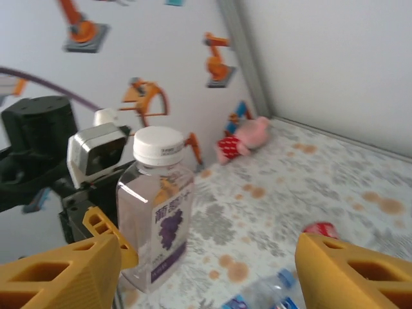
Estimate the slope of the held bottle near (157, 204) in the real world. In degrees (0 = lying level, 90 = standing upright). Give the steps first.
Ends: upper (157, 126); lower (156, 291)
Axis, lower to upper (right, down, forward): (0.08, -0.93, -0.35)
Up: (-0.40, -0.74, -0.54)
Result: 58°.
